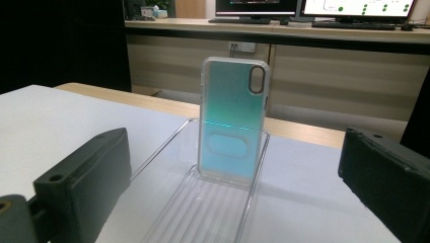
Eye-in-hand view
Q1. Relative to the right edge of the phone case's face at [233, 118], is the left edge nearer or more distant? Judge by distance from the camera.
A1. More distant

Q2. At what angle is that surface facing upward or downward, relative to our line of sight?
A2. Down by 22 degrees

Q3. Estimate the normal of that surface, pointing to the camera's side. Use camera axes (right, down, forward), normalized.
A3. [-0.29, 0.38, -0.88]

